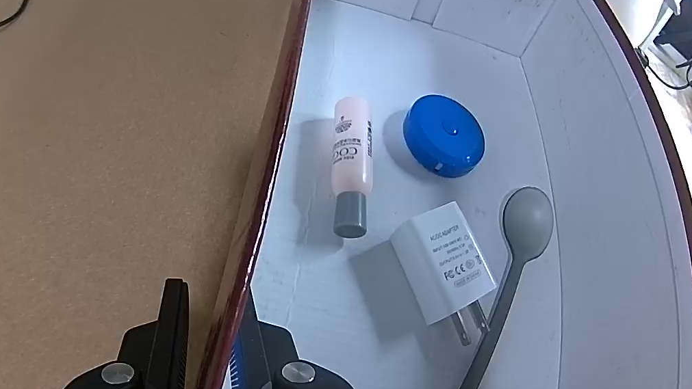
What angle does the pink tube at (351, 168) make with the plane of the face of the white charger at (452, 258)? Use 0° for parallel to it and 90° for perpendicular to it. 5 deg
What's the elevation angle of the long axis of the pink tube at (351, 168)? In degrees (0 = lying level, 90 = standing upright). 4 deg
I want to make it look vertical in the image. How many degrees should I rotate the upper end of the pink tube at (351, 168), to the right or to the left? Turn it to the left by 1 deg
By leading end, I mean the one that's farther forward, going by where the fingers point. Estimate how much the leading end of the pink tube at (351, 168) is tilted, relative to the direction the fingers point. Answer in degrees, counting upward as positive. 50
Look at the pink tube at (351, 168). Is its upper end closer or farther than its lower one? Farther
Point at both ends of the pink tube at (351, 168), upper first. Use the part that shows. (351, 96) and (349, 239)
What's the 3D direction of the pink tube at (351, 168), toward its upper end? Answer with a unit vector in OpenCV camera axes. (0.03, -0.91, 0.42)
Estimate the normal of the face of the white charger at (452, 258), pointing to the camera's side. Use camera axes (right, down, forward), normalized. (0.29, -0.48, -0.83)
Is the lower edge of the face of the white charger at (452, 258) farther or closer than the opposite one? Closer
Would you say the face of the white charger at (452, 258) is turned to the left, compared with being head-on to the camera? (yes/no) No
